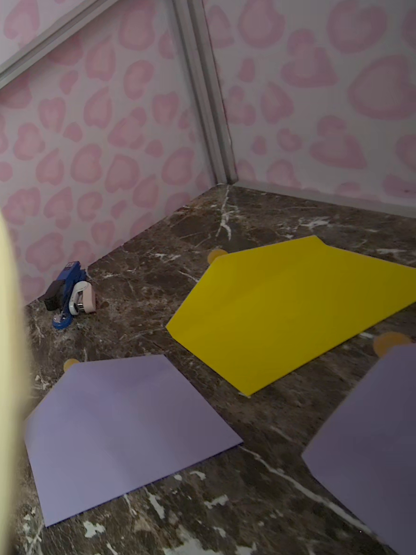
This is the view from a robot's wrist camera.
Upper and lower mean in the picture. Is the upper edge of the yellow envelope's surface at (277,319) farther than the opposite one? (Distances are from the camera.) Yes
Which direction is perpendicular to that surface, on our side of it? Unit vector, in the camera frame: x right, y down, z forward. x=-0.20, y=-0.75, z=-0.64
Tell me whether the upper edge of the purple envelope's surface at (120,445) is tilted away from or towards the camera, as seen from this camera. Away
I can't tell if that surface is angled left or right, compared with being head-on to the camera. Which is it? Left
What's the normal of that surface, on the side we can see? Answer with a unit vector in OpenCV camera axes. x=-0.19, y=-0.74, z=-0.64
